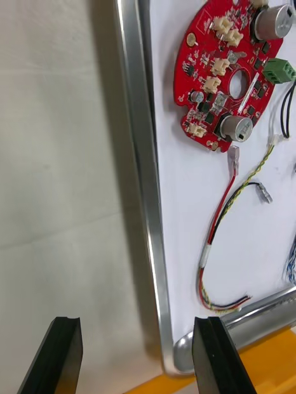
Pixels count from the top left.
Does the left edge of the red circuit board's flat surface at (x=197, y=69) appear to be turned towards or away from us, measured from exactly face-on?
towards

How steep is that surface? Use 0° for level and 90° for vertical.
1°

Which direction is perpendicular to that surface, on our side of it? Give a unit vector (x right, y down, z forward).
[0.41, 0.35, -0.84]

